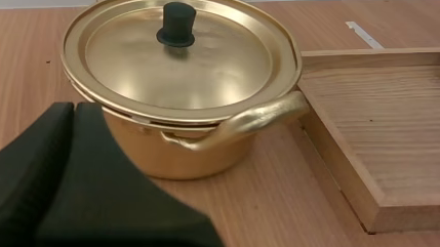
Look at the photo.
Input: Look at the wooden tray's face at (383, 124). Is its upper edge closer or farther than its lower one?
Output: farther
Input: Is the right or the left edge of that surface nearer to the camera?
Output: the left edge
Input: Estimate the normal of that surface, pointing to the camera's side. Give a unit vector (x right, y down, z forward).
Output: x=0.14, y=-0.72, z=-0.68
